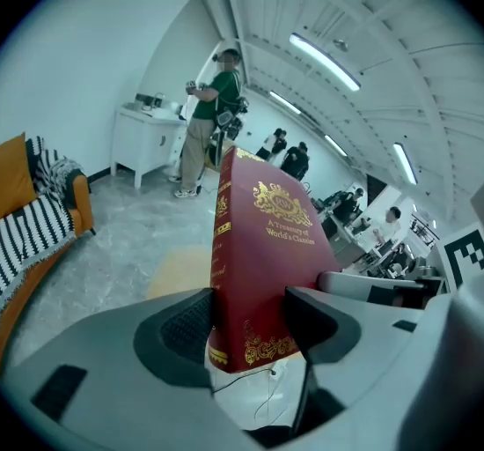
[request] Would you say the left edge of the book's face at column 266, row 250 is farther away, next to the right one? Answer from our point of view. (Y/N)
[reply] N
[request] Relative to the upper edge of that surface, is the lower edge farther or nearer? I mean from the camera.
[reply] nearer
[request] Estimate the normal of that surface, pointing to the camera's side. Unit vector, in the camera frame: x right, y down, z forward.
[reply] x=0.48, y=-0.44, z=-0.76
